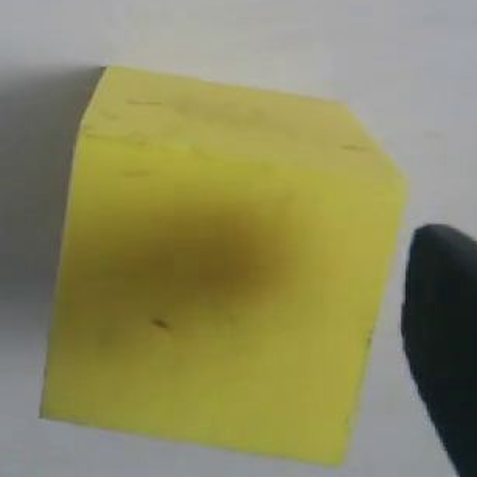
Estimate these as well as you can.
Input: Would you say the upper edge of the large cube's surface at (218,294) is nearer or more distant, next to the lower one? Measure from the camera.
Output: Nearer.
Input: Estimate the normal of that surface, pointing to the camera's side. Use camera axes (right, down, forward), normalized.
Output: x=0.08, y=0.41, z=-0.91
